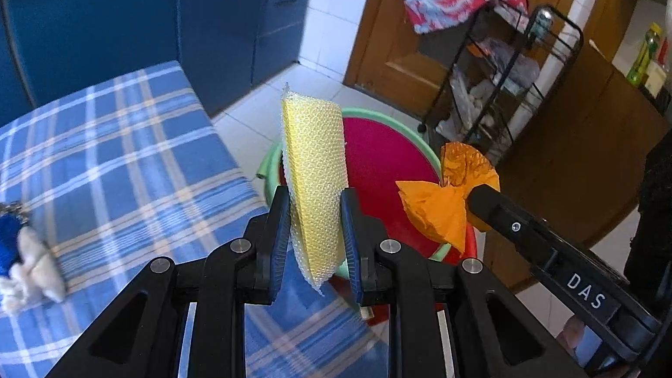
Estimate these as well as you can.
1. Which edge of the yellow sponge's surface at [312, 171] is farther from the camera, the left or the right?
the right edge
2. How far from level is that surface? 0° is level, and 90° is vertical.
44°
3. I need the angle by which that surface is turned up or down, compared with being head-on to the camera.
1° down
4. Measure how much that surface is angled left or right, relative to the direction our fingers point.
40° right
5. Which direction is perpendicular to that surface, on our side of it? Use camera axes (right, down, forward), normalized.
[0.67, 0.06, -0.74]
